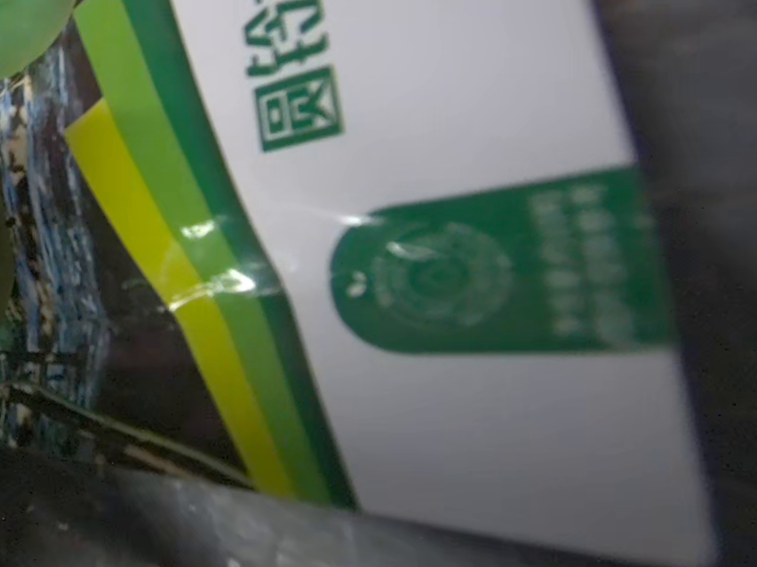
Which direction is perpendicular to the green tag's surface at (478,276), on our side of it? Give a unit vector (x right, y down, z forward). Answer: [-0.29, -0.01, -0.96]
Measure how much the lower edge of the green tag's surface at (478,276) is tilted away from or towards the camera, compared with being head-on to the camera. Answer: 1 degree towards.
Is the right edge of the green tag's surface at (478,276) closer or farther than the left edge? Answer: Closer.
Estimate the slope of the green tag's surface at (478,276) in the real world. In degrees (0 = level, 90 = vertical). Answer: 1 degree.
